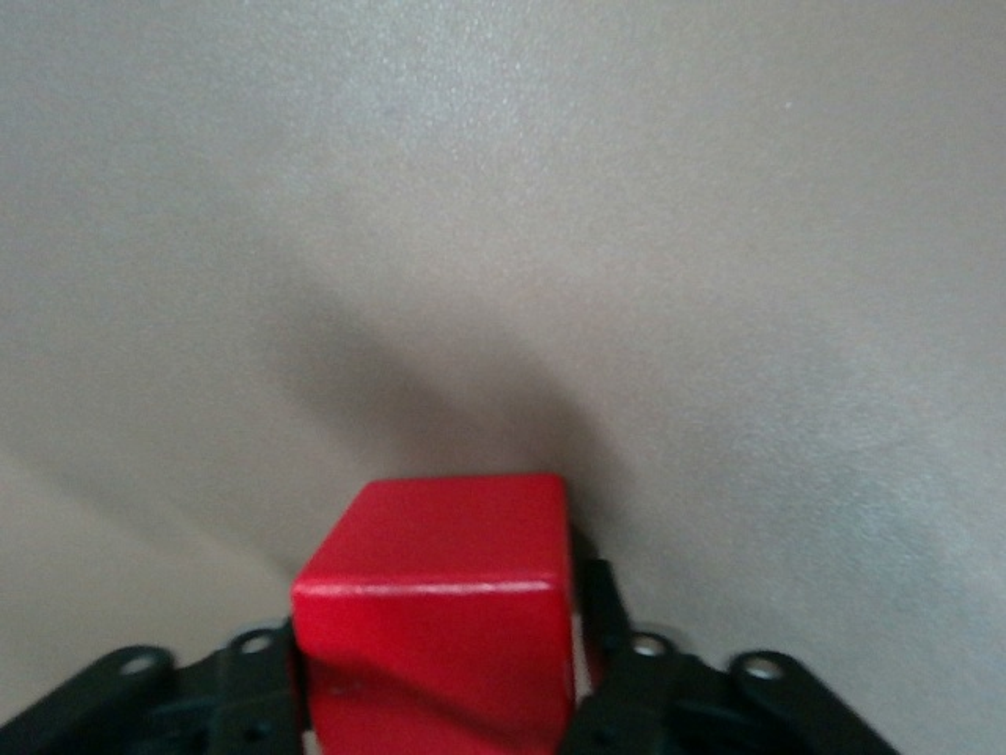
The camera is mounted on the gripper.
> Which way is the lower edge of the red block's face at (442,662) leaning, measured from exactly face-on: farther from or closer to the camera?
farther
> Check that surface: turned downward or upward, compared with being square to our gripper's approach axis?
down
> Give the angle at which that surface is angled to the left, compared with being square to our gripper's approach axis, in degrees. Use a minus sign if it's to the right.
3
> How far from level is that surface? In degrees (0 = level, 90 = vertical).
2 deg
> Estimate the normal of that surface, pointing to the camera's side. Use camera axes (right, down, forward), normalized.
[-0.06, 0.23, -0.97]
